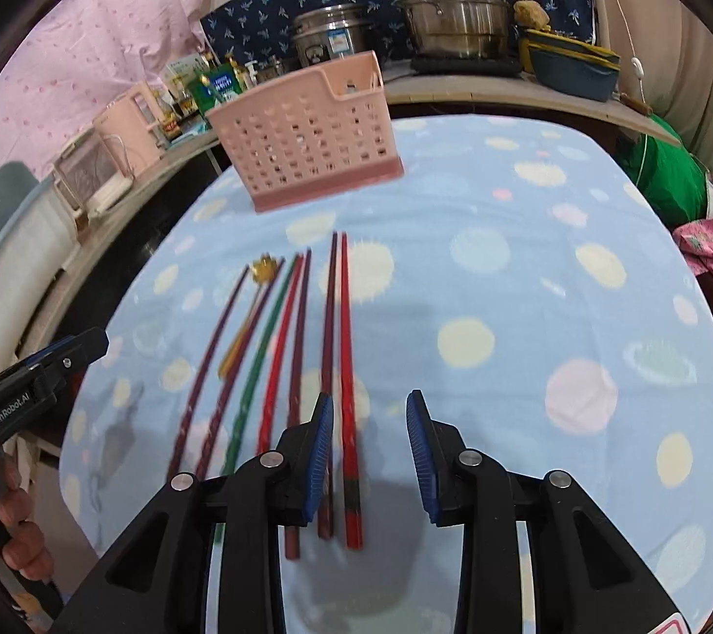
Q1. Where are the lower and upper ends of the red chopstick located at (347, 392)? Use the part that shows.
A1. (355, 550) and (344, 233)

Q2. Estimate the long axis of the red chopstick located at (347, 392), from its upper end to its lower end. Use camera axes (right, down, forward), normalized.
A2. [0.04, 0.80, -0.59]

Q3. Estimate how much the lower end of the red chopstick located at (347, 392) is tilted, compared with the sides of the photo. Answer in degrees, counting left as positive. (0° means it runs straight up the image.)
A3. -2

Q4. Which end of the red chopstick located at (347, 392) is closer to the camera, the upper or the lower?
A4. Lower.

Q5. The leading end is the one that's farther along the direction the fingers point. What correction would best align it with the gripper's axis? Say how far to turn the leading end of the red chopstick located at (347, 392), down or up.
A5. Turn it 41 degrees down.

